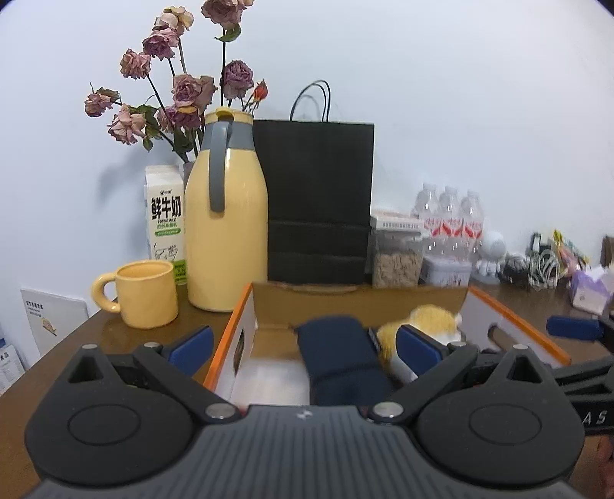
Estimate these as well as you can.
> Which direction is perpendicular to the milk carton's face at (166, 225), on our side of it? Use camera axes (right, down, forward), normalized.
x=0.55, y=0.19, z=-0.81
